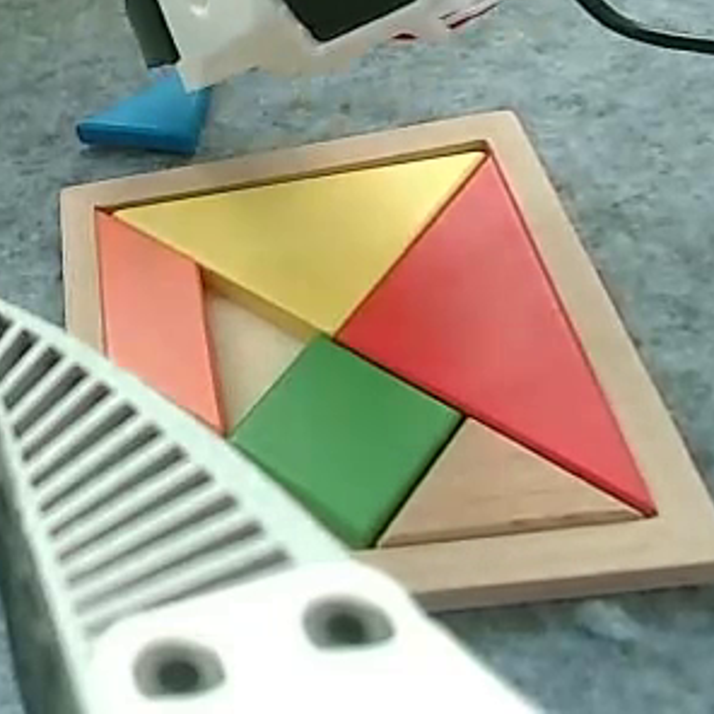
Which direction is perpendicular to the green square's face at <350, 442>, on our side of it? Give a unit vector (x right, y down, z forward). x=-0.03, y=-0.58, z=-0.81
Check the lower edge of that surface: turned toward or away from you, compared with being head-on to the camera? toward me
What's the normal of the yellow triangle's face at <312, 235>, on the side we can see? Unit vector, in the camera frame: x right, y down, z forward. x=-0.03, y=-0.56, z=-0.83
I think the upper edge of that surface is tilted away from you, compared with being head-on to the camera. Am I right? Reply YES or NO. YES
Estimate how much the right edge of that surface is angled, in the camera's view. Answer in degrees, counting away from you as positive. -5
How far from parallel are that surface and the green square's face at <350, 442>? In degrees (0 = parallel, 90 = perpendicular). 1 degree
